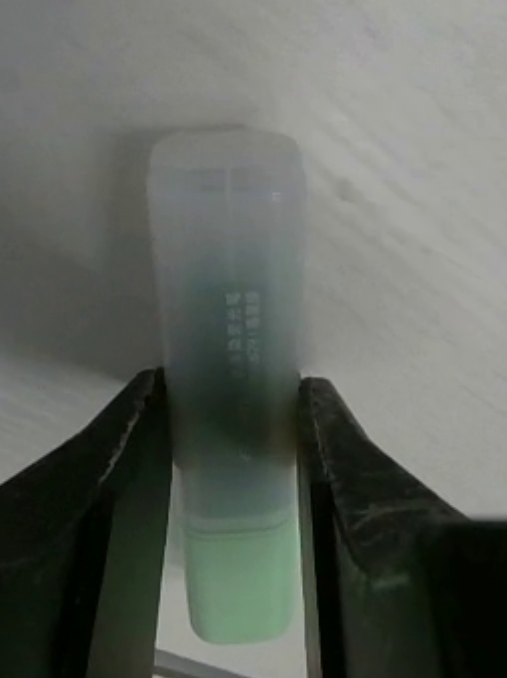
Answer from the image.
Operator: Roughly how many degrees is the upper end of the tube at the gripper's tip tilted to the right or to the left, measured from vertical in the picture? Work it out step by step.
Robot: Ends: upper (220,128); lower (248,644)
Result: Left by 3°.
